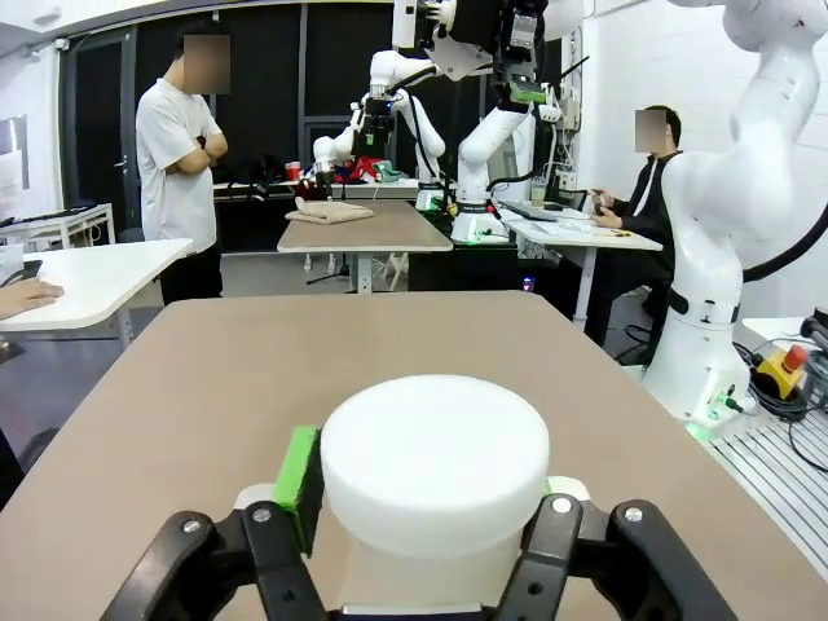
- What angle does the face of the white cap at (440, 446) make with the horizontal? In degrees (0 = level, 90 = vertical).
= 2 deg
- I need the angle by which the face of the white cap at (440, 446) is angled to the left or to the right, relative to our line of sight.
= 0 deg
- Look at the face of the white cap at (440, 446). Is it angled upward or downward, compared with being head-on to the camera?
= up
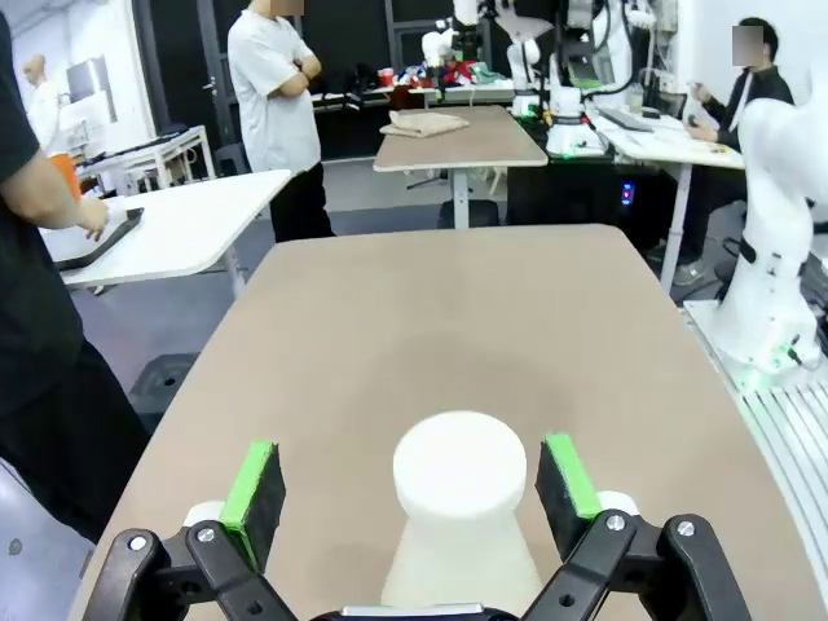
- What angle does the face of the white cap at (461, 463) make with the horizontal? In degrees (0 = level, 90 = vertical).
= 2 deg
